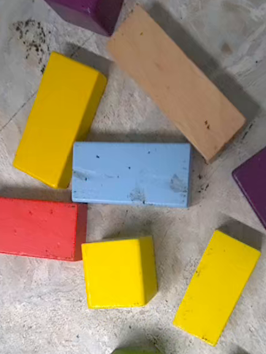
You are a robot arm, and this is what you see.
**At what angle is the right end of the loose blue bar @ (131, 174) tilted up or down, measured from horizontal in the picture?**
3° down

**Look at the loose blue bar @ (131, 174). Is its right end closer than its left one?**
Yes

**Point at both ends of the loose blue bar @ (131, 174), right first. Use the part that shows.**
(191, 177) and (70, 171)

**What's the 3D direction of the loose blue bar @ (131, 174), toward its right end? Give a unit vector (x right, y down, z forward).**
x=0.98, y=0.05, z=-0.21

